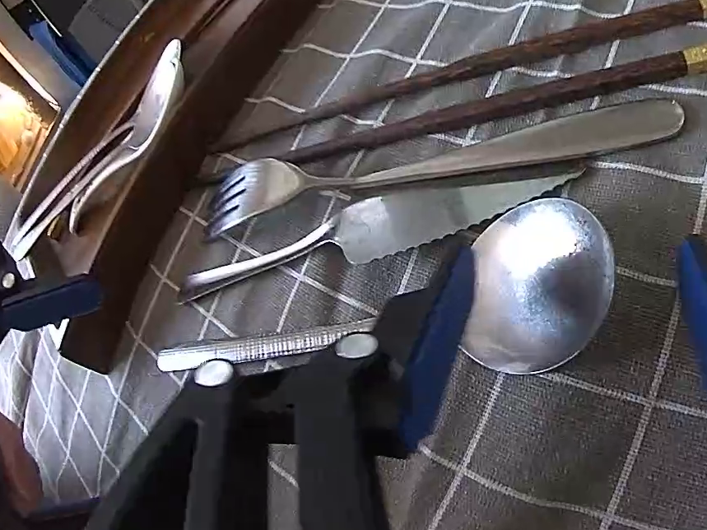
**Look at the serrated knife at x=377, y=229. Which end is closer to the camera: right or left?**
the right end

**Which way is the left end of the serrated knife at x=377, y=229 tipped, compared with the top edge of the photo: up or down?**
down

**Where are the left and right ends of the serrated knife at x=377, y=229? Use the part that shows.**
x=173, y=283 and x=583, y=167

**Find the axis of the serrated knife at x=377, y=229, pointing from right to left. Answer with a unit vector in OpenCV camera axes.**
x=-0.84, y=0.23, z=0.50

